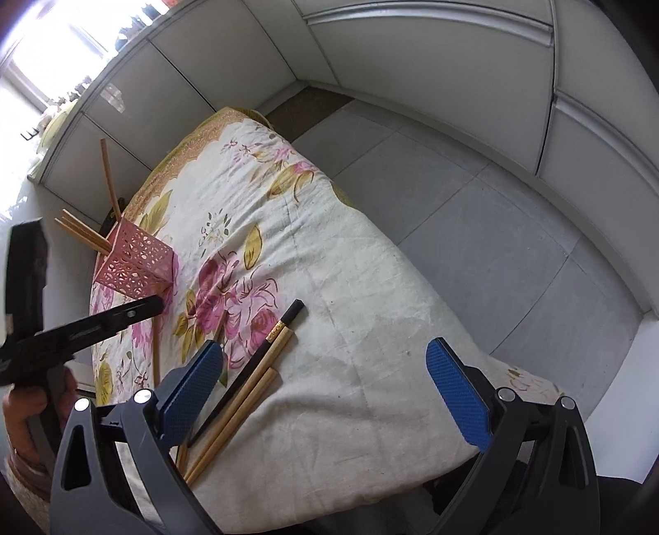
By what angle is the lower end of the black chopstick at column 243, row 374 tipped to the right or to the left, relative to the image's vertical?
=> left by 37 degrees
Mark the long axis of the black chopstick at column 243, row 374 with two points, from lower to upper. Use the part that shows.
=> column 189, row 447 and column 300, row 300
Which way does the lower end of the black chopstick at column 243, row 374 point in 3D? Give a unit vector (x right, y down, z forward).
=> x=-0.60, y=0.79, z=-0.06
